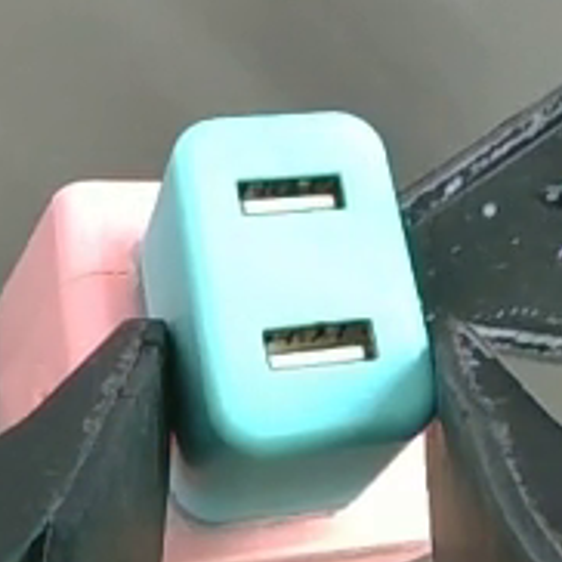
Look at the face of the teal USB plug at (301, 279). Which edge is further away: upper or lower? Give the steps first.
Normal (right, down, forward): (0.20, -0.33, -0.92)
Result: Upper
